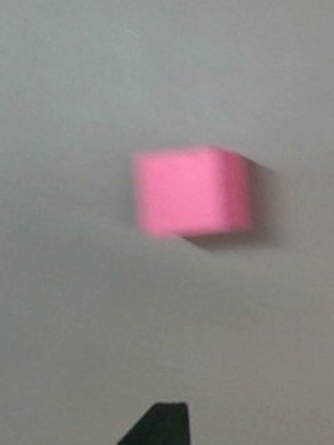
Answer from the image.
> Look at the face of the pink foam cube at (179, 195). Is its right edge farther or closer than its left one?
closer
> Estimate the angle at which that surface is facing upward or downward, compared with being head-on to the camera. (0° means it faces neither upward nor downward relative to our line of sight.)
4 degrees upward
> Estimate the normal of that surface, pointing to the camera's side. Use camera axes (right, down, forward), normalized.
x=-0.44, y=-0.03, z=-0.90
